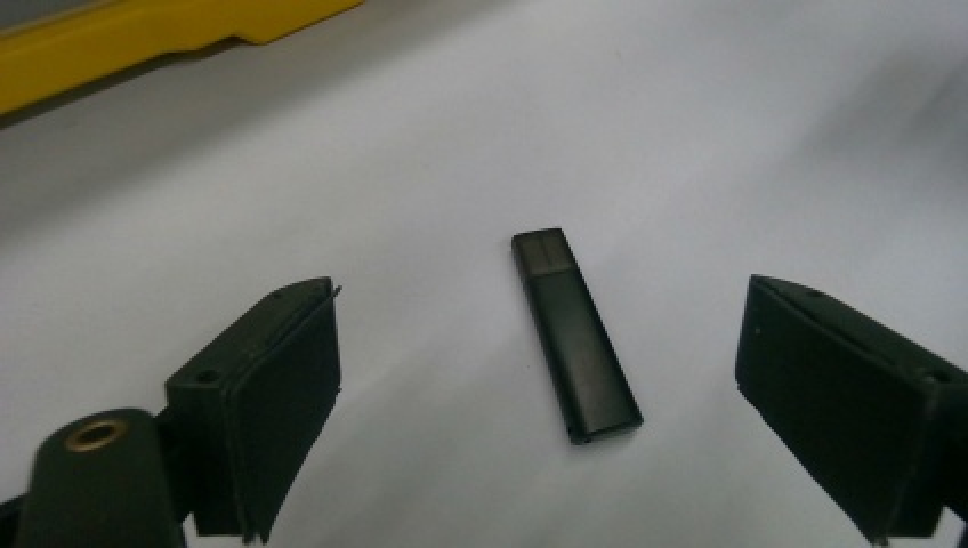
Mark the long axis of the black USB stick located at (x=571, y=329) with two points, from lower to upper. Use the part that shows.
(x=610, y=436) and (x=534, y=230)
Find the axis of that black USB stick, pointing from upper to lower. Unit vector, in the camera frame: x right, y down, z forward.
(0.25, 0.84, -0.49)
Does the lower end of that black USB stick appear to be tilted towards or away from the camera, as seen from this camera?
Towards.
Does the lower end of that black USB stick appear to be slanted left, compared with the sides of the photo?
No.
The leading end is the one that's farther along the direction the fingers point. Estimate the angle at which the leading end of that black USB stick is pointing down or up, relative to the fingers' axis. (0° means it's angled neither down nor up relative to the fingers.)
42 deg up.
